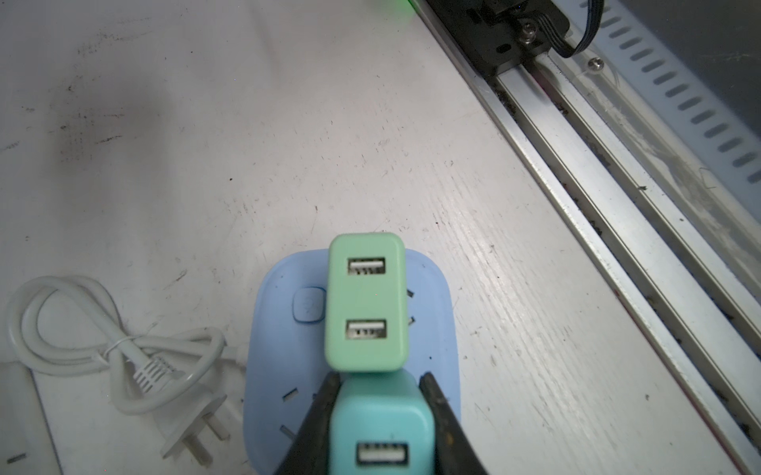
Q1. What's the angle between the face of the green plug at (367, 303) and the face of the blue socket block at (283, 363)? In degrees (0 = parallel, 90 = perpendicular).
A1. 2°

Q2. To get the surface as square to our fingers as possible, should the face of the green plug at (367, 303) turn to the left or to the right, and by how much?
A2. Turn it 5° right

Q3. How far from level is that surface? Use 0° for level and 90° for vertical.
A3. 1°

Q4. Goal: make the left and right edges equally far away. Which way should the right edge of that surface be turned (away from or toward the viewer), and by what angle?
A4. Turn it 5° away from the viewer

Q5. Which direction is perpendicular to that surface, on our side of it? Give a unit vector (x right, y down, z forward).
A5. x=-0.04, y=-0.26, z=-0.97

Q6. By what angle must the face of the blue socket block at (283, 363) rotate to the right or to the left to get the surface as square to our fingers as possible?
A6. Turn it 7° right

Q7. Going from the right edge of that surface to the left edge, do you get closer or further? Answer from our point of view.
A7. Further

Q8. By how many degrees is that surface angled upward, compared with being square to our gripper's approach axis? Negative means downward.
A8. 43

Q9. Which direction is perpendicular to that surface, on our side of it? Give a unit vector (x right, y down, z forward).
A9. x=-0.08, y=-0.25, z=-0.96

